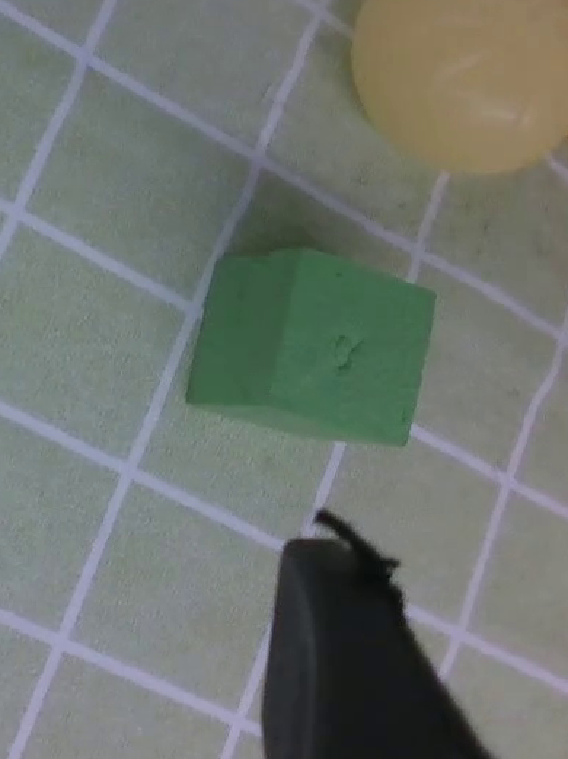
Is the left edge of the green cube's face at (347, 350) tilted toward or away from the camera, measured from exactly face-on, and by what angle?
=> 37 deg toward
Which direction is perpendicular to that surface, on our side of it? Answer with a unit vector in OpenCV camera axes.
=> (0.57, -0.03, -0.82)
